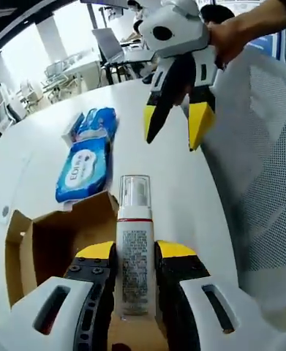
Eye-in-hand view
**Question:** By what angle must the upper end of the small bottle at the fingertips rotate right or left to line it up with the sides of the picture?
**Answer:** Turn it right by 1 deg

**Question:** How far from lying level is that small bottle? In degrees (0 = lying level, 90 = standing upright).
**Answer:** 1 deg

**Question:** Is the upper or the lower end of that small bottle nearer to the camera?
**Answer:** The lower end

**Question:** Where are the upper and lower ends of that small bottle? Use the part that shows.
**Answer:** x=134, y=175 and x=136, y=318

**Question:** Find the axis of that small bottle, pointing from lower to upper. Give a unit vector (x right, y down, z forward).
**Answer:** x=-0.04, y=-0.79, z=0.61

